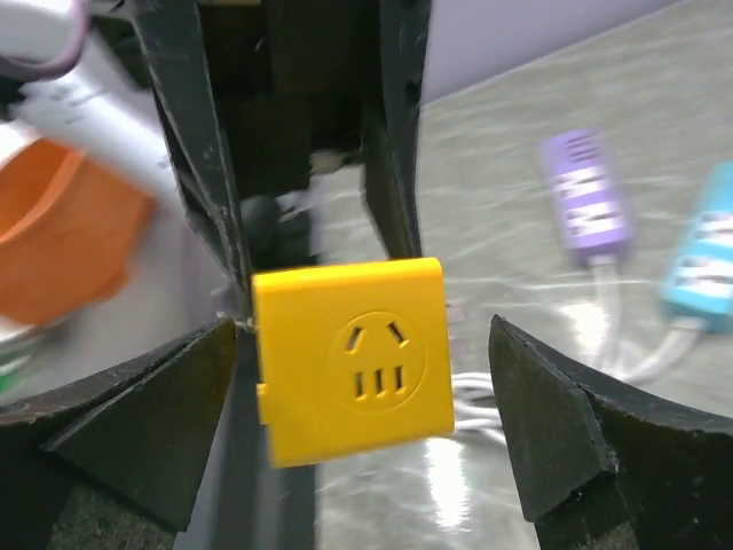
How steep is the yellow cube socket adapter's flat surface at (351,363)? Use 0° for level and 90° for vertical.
52 deg.
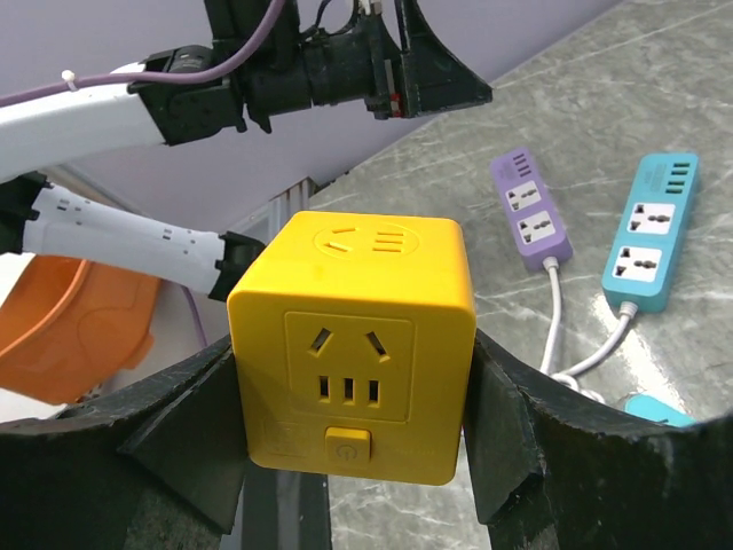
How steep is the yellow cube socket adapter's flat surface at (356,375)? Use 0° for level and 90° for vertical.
62 deg.
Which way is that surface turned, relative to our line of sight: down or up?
Down.
